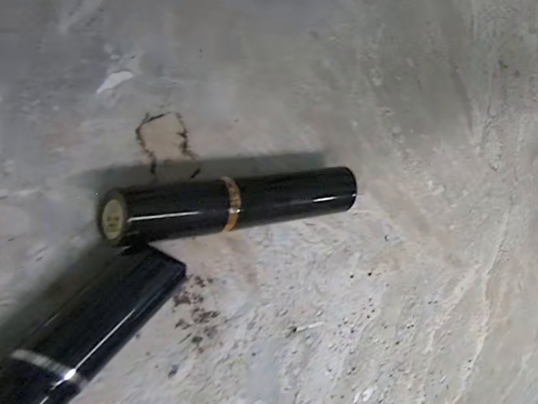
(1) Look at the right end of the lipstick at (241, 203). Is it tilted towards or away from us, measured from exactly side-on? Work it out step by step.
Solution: Ends: right (356, 188); left (99, 223)
Axis, left to right (right, down, forward): x=0.88, y=-0.08, z=0.47
Result: away
